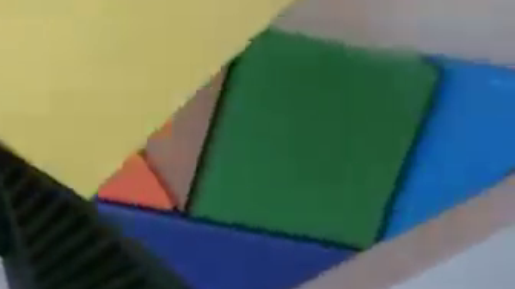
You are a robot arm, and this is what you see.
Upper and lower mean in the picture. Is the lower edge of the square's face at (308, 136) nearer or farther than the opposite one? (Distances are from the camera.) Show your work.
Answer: Normal (right, down, forward): (0.26, 0.39, -0.88)
Result: farther
